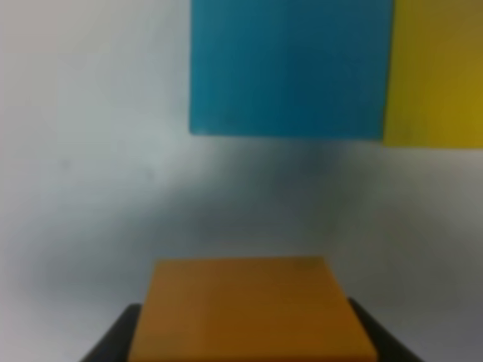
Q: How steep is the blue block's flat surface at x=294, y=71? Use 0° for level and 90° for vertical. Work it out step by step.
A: Normal (right, down, forward): x=0.00, y=0.13, z=-0.99
Up: x=0.01, y=0.12, z=-0.99
Result: 1°
